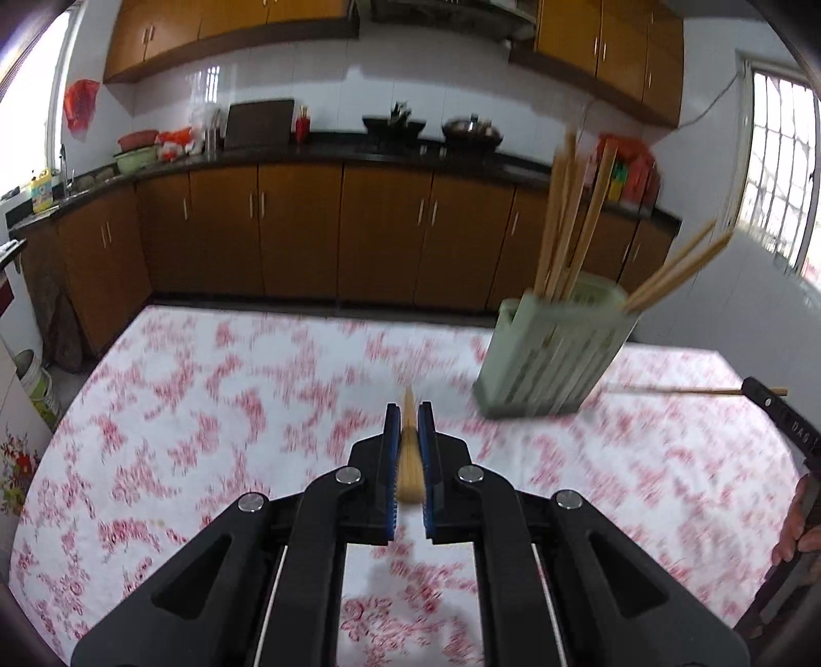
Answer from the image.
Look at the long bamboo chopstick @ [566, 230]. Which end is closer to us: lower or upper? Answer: Upper.
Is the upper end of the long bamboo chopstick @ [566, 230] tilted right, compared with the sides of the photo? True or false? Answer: True.
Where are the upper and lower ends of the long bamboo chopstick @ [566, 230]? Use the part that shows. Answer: [581, 159] and [547, 300]
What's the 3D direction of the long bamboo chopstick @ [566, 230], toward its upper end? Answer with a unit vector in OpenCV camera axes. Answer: [-0.16, -0.51, -0.84]
